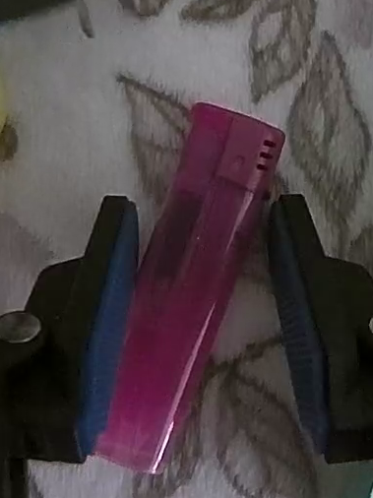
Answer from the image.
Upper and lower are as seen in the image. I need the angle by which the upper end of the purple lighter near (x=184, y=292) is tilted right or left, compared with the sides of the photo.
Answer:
right by 18 deg
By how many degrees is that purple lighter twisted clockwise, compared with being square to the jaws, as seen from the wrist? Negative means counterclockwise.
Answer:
19
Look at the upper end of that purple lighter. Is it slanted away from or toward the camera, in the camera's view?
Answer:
toward the camera
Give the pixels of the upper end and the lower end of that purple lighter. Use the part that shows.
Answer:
(x=240, y=112) and (x=124, y=468)
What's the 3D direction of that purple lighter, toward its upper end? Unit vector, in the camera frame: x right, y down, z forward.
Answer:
x=0.30, y=-0.95, z=-0.12
